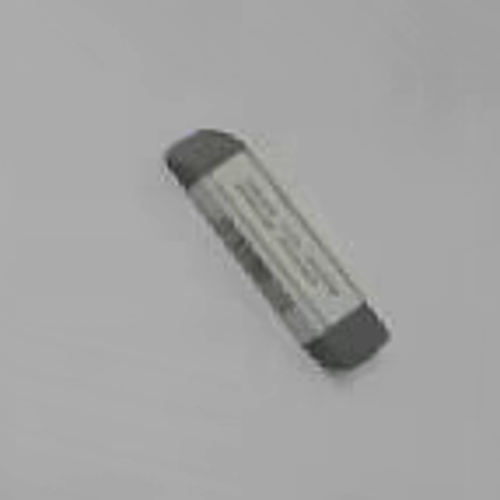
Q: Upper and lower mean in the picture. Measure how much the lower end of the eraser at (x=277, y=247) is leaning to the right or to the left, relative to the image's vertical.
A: Right by 37 degrees
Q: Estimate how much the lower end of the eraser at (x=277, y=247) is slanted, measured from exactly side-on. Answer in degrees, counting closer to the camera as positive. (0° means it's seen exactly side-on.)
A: 5
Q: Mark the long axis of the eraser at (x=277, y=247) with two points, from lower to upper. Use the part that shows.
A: (x=364, y=362) and (x=191, y=135)
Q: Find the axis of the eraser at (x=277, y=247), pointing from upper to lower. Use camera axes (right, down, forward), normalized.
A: [0.60, 0.80, -0.09]
